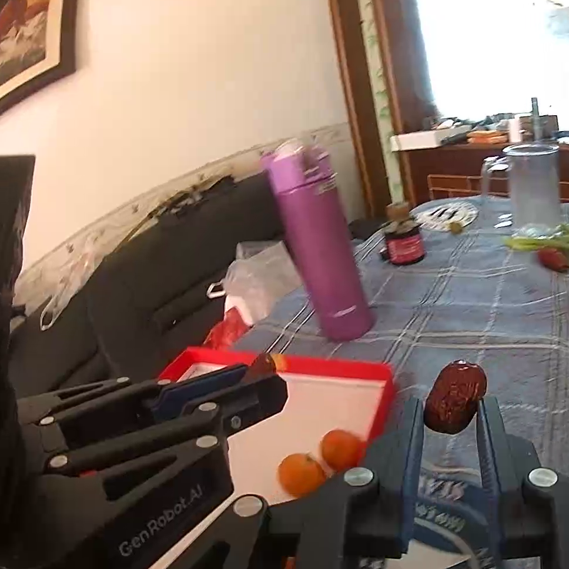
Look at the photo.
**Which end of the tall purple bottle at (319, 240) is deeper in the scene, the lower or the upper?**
The lower end

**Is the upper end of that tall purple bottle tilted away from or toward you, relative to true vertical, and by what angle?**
0 degrees

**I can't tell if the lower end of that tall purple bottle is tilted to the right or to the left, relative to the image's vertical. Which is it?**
To the right

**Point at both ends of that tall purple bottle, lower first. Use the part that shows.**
(351, 339) and (293, 139)

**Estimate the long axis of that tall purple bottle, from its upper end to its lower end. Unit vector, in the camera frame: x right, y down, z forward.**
[0.34, 0.87, 0.37]

